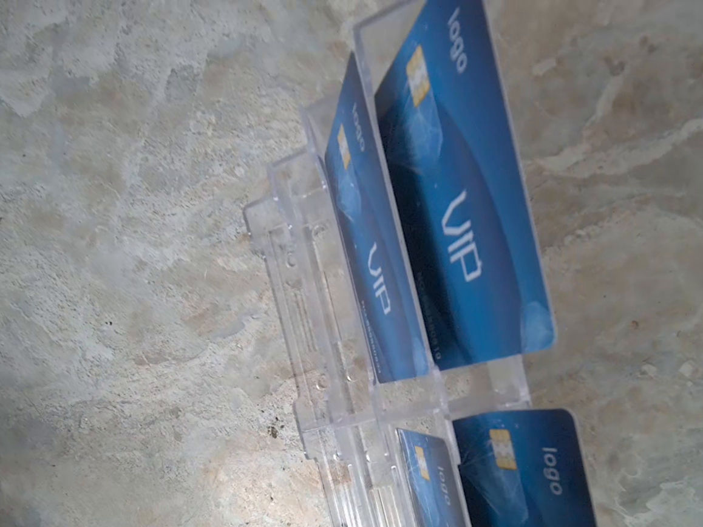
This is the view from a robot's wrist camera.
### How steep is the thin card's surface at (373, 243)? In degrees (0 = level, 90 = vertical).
58 deg.

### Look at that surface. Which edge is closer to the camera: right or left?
The right edge.

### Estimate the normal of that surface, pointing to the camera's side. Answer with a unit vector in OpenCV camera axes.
x=-0.94, y=0.17, z=-0.31

